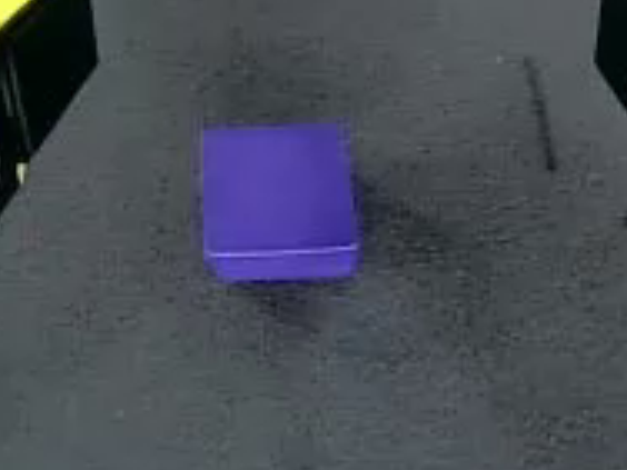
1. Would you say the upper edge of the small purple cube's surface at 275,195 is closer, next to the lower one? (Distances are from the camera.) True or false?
False.
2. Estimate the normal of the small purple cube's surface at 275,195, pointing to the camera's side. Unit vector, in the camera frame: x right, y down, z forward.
[0.01, -0.24, -0.97]
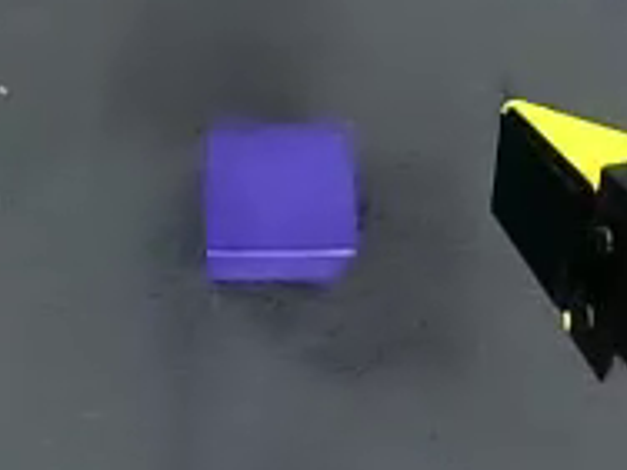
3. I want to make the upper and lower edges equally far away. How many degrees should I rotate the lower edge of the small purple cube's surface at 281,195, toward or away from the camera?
Turn it away from the camera by 16 deg.
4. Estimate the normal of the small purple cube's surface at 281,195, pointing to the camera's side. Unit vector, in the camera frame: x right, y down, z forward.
[0.17, -0.23, -0.96]
